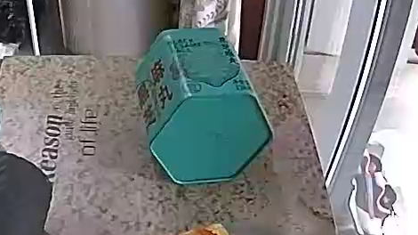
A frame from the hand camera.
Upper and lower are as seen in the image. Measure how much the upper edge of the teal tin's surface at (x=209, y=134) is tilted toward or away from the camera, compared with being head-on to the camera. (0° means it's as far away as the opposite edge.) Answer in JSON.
{"direction": "toward", "degrees": 45}

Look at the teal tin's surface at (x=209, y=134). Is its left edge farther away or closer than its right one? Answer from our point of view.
closer

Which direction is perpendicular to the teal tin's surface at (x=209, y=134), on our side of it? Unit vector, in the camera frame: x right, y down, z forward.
(0.27, 0.66, -0.70)

